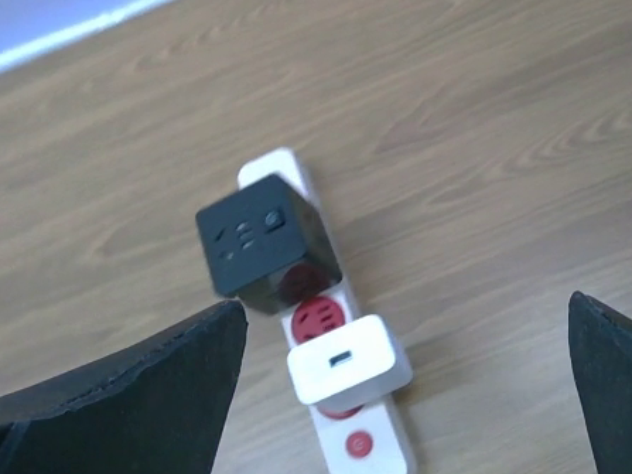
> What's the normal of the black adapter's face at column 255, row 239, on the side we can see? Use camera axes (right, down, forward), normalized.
[-0.40, -0.32, -0.86]
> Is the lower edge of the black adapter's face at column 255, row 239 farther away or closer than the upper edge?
Closer
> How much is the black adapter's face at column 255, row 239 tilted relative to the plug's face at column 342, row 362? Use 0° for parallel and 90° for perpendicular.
5°
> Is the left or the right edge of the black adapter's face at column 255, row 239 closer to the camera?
The right edge
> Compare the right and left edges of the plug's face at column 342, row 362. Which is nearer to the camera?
The right edge
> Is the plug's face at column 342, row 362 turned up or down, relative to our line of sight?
Up
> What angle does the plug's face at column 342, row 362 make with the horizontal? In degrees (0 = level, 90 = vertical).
2°
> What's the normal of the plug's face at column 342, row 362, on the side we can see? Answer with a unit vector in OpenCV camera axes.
[-0.32, -0.36, -0.88]
